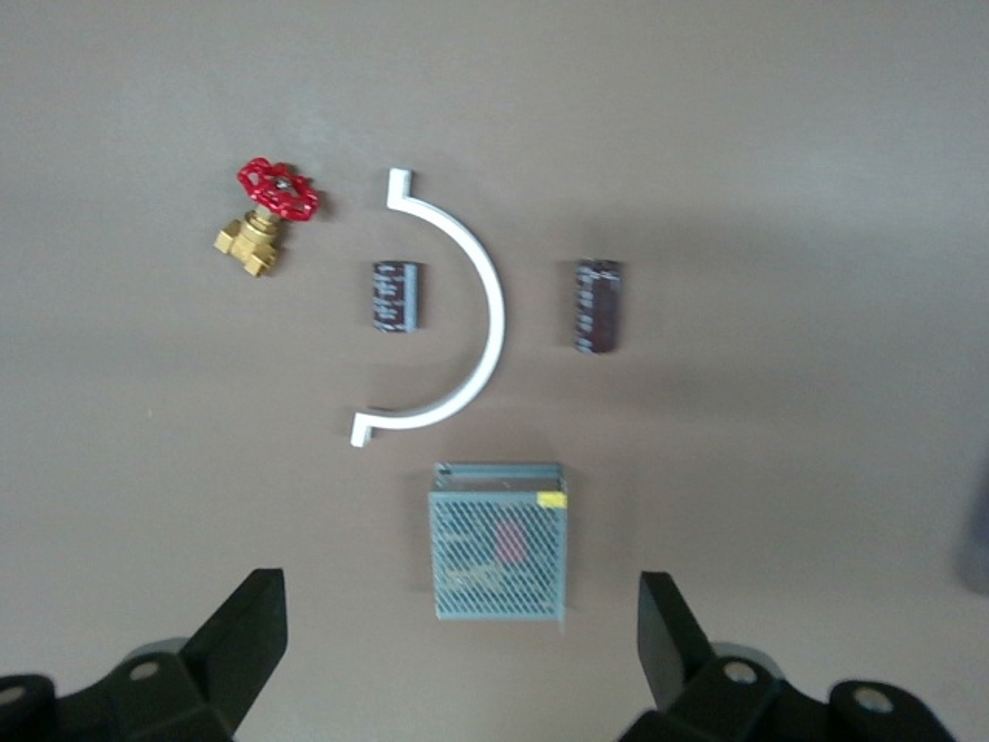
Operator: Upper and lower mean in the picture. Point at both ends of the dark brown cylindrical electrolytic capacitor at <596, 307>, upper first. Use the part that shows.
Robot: <598, 260> and <594, 353>
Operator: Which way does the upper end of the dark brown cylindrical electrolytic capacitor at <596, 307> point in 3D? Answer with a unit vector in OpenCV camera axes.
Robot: [0.00, -0.97, -0.23]
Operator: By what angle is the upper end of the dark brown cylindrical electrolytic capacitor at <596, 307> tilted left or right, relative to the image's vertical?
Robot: 2° right
